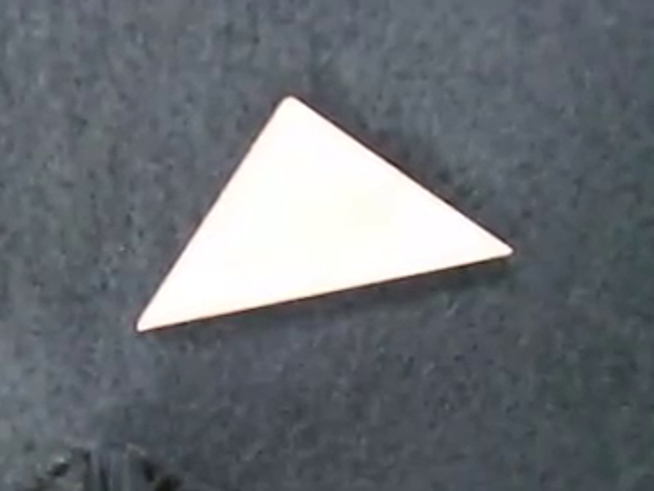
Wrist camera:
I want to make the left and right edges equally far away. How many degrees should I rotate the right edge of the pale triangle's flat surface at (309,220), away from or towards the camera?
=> turn it 8° towards the camera
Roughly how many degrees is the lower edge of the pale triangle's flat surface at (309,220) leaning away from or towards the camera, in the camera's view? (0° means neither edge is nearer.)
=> 1° away
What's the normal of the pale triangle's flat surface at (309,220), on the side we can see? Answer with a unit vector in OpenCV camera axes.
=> x=0.16, y=0.05, z=-0.99
